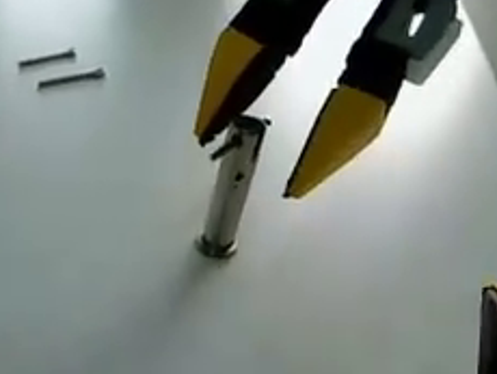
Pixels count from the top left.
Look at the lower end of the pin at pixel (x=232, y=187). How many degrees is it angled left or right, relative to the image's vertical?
Left by 14°.
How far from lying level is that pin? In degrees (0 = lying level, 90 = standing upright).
88°.
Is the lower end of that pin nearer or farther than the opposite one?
Farther.
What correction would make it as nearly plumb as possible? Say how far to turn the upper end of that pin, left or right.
Turn it right by 1°.
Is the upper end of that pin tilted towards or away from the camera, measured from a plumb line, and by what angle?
Away from the camera by 2°.
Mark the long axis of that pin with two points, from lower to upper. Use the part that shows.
(x=213, y=258) and (x=249, y=115)
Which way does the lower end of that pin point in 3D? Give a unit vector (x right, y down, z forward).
x=-0.22, y=0.81, z=0.55
